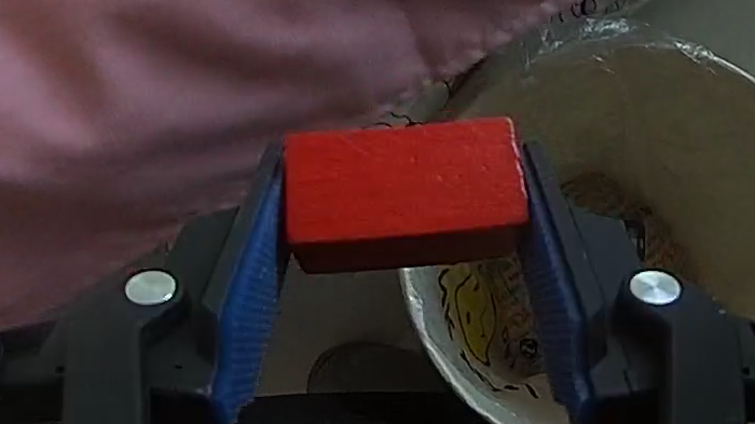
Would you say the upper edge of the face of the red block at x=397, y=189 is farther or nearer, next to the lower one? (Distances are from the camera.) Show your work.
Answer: Normal (right, down, forward): x=-0.07, y=-0.33, z=-0.94
Result: farther
